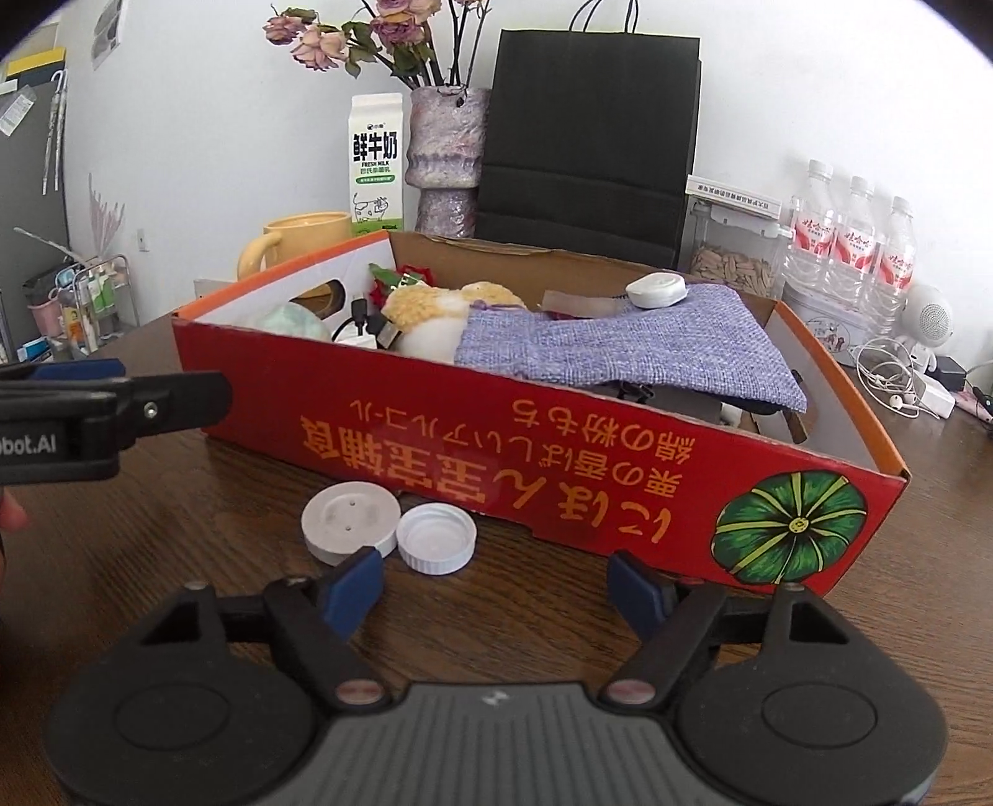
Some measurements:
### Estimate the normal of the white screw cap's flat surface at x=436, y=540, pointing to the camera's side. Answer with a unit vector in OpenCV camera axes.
(0.03, -0.81, -0.59)

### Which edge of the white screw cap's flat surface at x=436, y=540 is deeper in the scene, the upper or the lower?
upper

